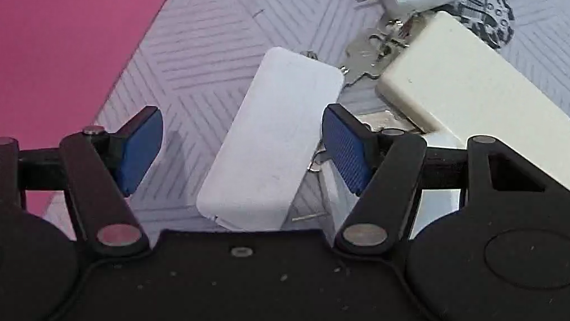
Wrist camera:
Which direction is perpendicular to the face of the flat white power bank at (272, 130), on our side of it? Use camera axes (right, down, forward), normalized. [-0.04, -0.15, -0.99]
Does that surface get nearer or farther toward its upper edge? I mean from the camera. Farther
